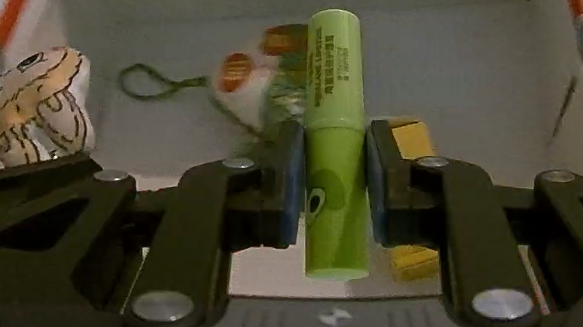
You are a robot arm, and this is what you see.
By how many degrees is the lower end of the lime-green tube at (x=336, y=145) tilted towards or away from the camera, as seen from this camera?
26 degrees towards
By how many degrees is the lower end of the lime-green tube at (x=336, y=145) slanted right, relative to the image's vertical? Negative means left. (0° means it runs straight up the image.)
0
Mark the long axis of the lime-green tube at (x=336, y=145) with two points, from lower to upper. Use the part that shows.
(x=337, y=279) and (x=336, y=9)
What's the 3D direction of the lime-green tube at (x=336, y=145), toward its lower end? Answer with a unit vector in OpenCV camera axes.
(-0.04, 0.92, -0.38)
